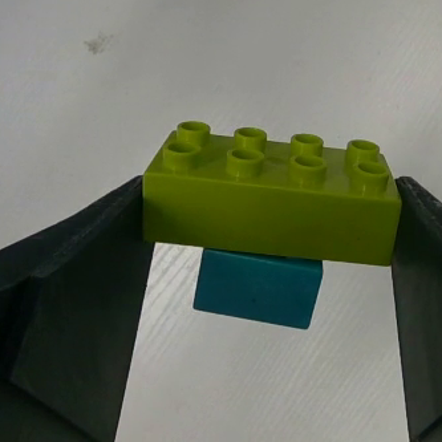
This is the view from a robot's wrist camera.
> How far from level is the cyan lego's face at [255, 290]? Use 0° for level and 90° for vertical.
32°
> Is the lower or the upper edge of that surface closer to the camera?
The upper edge
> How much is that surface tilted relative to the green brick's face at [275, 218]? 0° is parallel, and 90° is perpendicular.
2°
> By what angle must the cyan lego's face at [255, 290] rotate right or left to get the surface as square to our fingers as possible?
Turn it 1° right
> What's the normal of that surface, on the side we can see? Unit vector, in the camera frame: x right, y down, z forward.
(-0.13, 0.51, -0.85)
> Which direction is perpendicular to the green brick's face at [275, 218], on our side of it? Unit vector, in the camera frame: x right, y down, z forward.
(-0.13, 0.48, -0.87)
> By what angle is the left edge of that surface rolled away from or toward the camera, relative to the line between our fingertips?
1° away from the camera
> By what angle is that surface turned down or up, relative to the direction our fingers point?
31° up
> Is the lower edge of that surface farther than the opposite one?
Yep
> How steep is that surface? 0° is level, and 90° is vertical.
30°
